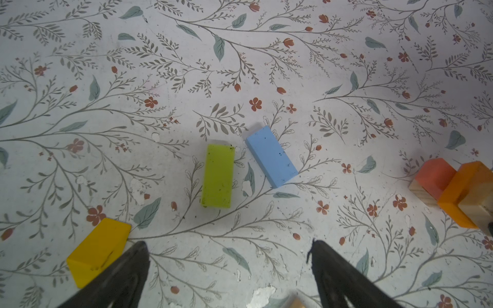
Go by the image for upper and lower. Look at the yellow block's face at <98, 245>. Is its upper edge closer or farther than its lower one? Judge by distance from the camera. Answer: Farther
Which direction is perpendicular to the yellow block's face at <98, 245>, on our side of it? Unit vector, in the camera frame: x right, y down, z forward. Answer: x=0.22, y=-0.85, z=-0.48
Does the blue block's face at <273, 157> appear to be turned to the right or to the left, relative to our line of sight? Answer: To the right
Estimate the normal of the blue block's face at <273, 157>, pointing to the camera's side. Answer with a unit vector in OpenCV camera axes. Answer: x=0.11, y=-0.24, z=-0.96
